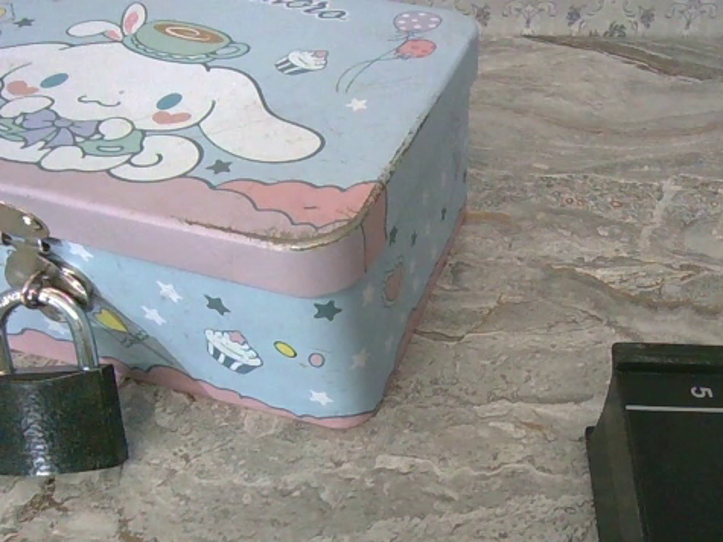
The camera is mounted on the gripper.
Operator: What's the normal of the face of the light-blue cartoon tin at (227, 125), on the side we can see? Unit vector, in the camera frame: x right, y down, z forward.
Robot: [-0.08, -0.71, -0.70]
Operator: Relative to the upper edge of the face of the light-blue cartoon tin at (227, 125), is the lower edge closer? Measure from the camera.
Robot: Yes.
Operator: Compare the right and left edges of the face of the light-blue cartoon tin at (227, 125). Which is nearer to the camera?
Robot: The right edge.
